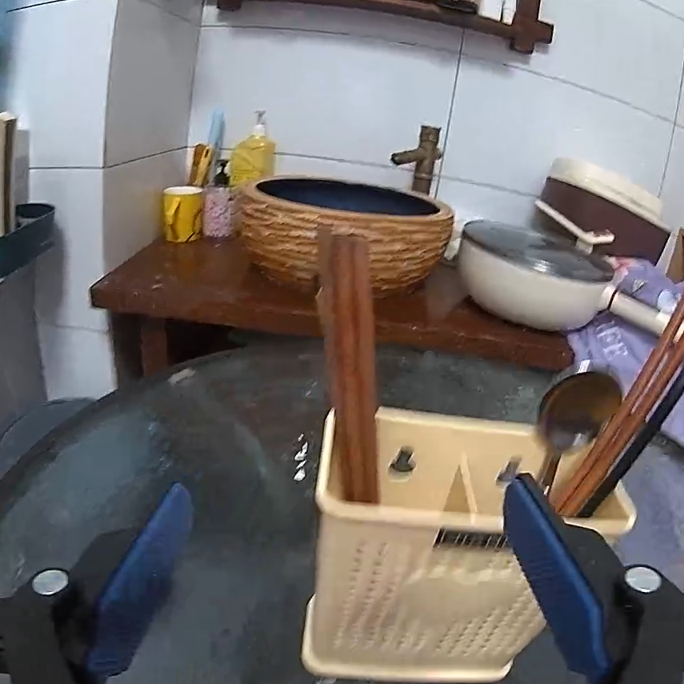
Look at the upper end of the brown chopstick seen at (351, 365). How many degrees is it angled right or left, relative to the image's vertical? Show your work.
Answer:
Ends: upper (340, 226); lower (361, 504)
Result: 4° left
